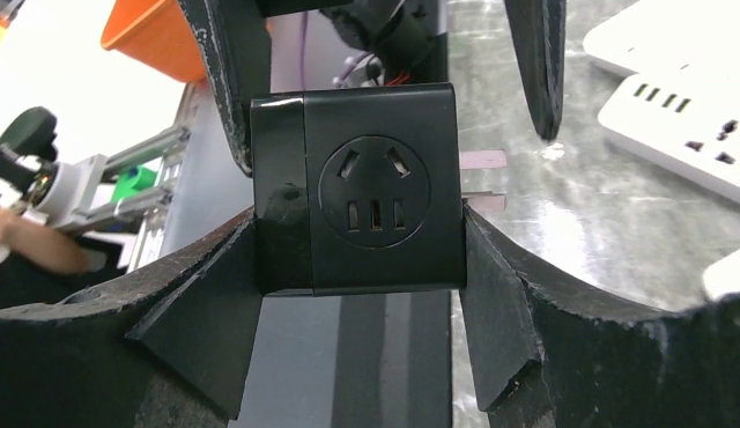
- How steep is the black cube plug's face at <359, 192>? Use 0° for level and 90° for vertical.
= 41°
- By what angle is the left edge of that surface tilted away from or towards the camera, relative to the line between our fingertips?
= 2° away
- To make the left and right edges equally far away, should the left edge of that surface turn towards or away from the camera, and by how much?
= turn it 6° towards the camera
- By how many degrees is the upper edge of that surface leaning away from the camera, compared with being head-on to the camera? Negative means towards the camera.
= -1
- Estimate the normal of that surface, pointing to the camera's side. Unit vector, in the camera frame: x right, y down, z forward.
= x=-0.07, y=0.07, z=-0.99
